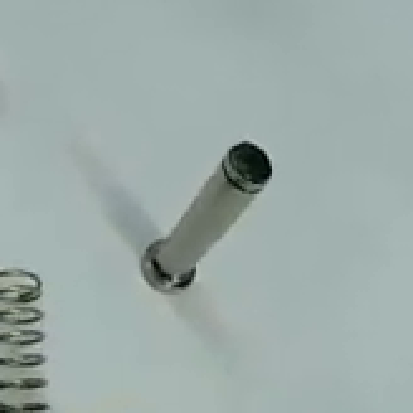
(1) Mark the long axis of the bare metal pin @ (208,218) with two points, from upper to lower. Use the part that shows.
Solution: (262,150) and (151,285)
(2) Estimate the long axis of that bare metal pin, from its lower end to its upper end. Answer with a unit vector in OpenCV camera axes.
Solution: [0.39, -0.49, -0.78]
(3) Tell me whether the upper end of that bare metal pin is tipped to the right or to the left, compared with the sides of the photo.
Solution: Right.
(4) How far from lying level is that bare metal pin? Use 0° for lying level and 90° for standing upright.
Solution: 89 degrees.
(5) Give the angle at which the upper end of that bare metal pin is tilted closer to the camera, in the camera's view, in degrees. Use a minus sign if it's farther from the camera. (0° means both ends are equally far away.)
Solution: 54
